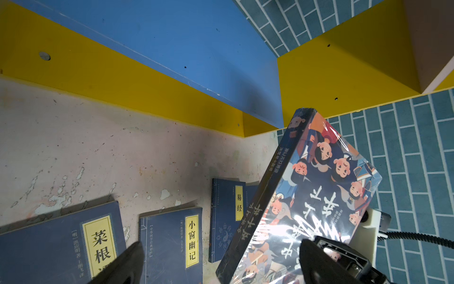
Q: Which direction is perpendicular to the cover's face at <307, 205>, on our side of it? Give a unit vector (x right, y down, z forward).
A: x=0.35, y=0.00, z=-0.94
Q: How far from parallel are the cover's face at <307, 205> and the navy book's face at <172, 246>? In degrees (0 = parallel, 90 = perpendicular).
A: 31 degrees
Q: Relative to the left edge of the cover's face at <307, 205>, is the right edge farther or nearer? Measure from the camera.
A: farther
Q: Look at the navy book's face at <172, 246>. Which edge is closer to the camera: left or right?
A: the left edge
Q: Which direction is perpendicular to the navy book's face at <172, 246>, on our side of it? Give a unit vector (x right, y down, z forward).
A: x=0.74, y=-0.20, z=-0.64
